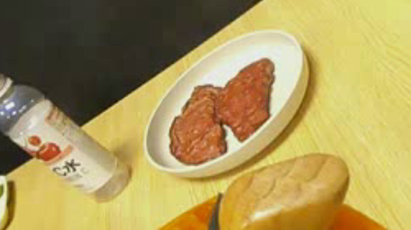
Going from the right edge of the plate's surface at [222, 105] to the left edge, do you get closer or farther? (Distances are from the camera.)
farther
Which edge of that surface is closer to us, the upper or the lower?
lower
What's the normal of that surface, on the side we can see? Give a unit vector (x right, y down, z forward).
[-0.62, -0.60, -0.51]
